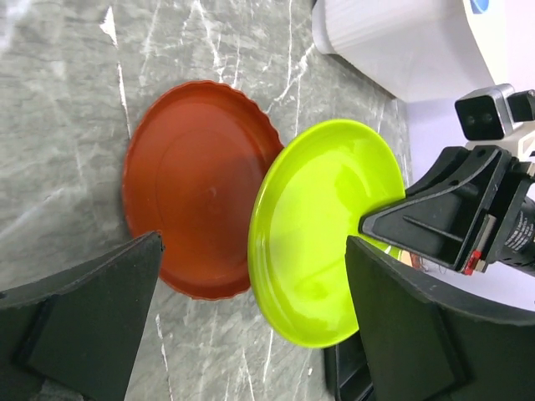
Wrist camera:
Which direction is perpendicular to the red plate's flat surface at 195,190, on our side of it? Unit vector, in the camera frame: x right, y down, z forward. (0.75, -0.03, -0.66)
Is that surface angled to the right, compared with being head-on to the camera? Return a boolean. True
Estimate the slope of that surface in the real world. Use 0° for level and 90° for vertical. 1 deg.
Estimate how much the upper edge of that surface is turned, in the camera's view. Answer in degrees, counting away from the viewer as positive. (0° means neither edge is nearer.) 4
